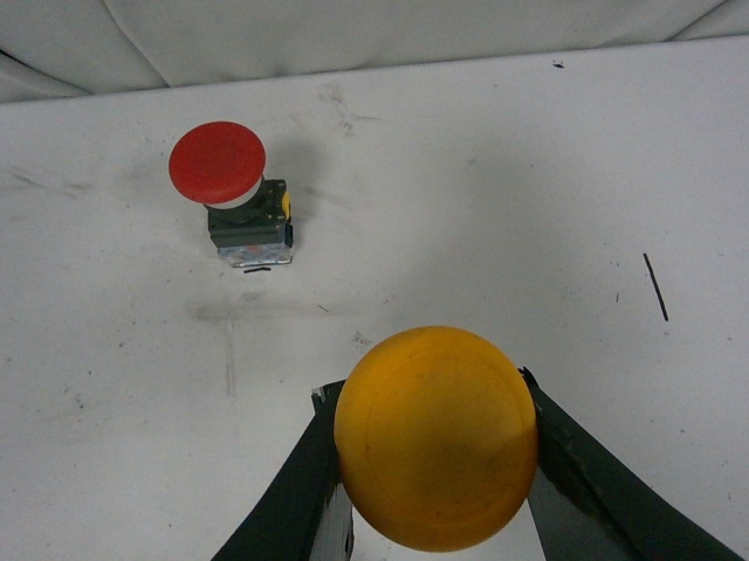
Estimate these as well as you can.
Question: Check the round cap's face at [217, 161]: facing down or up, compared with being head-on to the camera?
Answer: up

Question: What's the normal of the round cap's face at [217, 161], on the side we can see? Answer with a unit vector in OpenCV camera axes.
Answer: x=0.05, y=-0.28, z=-0.96

